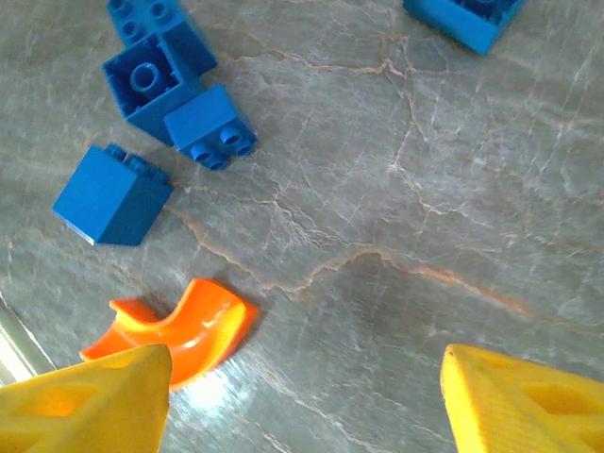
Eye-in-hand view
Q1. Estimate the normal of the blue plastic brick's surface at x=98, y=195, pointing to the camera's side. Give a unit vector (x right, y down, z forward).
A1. [-0.13, -0.10, -0.99]

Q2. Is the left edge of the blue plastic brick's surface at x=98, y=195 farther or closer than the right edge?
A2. Farther

